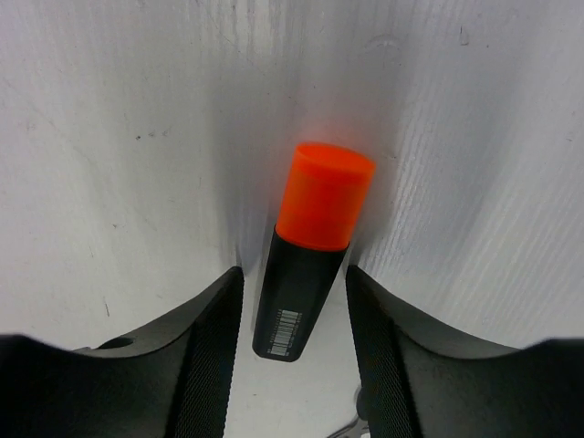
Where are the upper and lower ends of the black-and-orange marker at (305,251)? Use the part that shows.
(336,145) and (273,360)

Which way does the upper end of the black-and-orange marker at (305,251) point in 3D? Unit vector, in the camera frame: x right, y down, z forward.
x=0.20, y=-0.80, z=-0.57

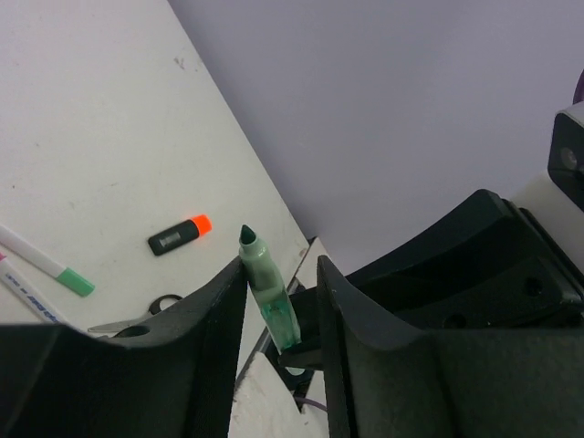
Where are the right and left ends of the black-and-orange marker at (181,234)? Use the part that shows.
(209,220) and (151,249)

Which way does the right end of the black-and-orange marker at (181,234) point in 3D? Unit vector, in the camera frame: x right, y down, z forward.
x=0.36, y=-0.28, z=0.89

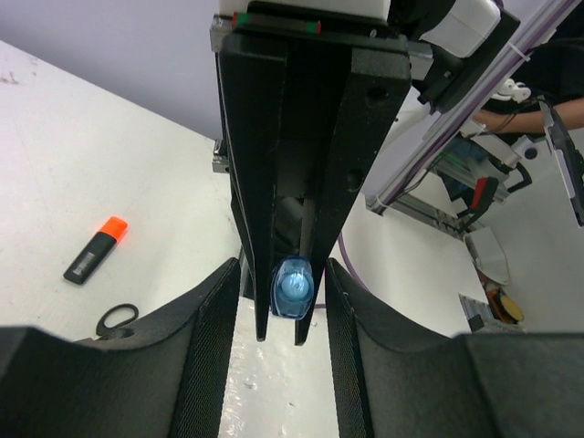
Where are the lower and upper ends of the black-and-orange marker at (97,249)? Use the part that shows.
(70,281) and (121,219)

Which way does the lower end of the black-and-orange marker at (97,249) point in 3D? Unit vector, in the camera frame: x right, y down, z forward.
x=-0.20, y=0.66, z=-0.73

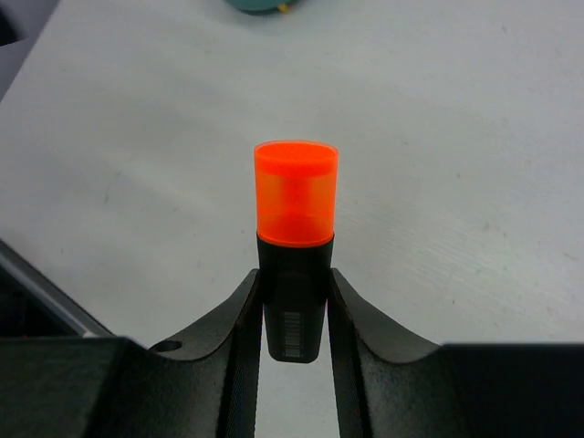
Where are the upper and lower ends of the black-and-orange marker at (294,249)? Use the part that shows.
(294,140) and (294,362)

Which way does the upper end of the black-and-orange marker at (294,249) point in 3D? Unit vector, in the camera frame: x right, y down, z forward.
x=-0.01, y=-0.88, z=-0.47

